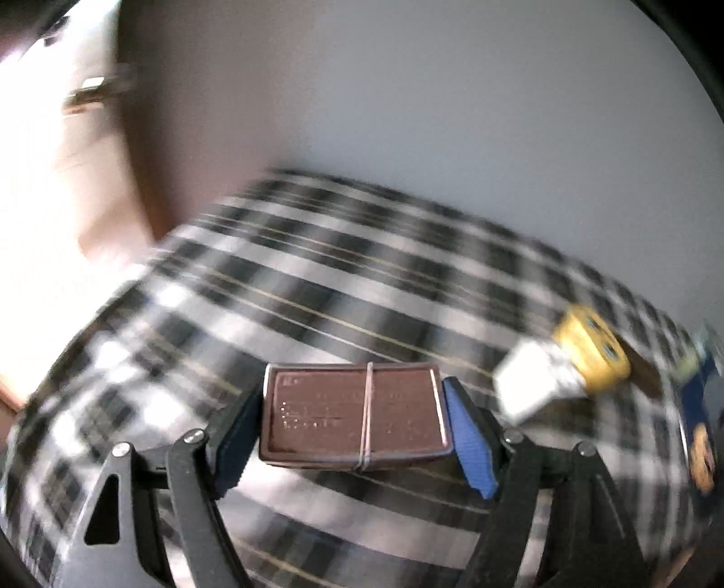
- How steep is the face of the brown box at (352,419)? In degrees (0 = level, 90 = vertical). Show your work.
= Normal (right, down, forward): [0.06, -0.67, -0.74]
Up: [0.09, -0.71, -0.70]
Result: 3 deg.
